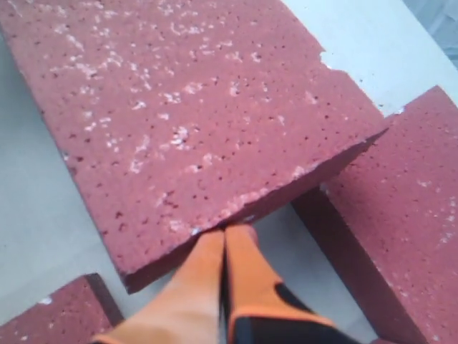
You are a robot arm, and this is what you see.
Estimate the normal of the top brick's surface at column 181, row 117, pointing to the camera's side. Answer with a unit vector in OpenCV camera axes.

(0.14, -0.37, -0.92)

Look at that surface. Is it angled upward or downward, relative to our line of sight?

Upward.

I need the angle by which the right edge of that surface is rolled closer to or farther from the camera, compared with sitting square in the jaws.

Farther from the camera by 6°.

